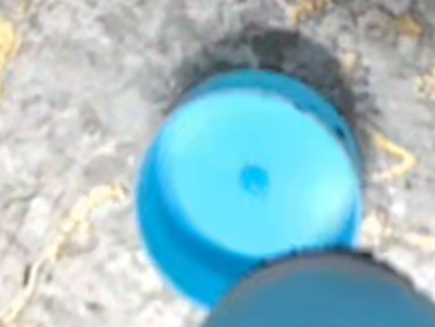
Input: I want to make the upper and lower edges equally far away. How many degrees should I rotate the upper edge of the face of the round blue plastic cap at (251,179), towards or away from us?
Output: Turn it 28 degrees away from us.
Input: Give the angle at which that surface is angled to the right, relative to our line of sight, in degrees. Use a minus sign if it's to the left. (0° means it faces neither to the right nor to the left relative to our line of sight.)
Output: -7
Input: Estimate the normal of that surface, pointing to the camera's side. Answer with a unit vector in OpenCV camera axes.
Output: (-0.13, 0.46, -0.88)
